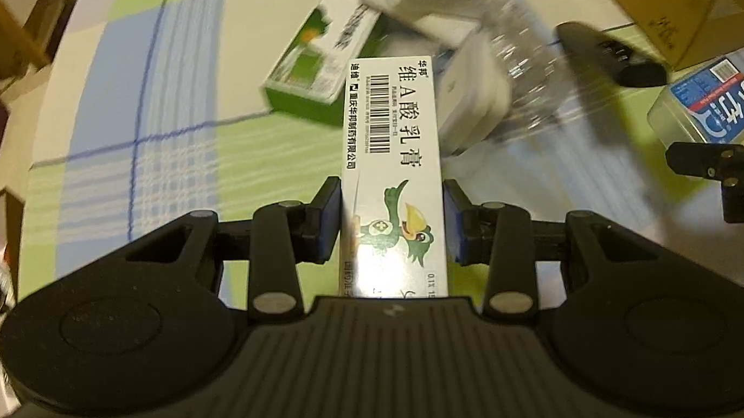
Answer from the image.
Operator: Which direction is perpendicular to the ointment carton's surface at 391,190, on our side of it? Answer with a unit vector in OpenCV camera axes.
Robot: (-0.09, -0.28, -0.95)
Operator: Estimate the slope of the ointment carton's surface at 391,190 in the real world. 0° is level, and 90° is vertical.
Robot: 6 deg
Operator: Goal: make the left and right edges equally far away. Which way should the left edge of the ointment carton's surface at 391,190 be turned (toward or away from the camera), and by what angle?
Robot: turn it toward the camera by 3 deg
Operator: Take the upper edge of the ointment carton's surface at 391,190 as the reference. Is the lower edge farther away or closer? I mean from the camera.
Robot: closer
